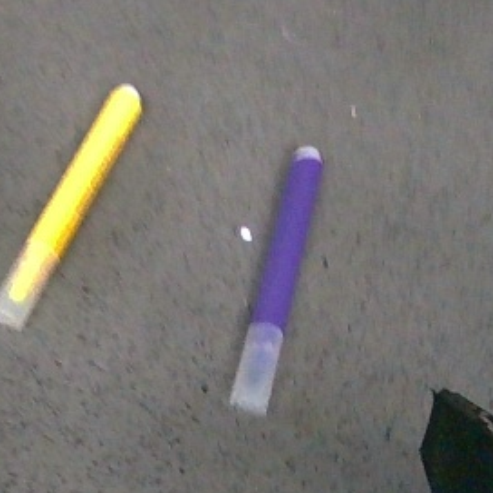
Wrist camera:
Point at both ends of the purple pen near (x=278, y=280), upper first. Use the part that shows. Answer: (x=310, y=147) and (x=246, y=410)
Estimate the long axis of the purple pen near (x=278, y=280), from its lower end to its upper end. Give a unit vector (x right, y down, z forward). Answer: [0.22, -0.86, 0.45]
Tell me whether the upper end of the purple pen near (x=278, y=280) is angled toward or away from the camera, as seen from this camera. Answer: Away from the camera.
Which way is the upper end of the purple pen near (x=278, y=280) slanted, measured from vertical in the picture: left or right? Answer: Right.
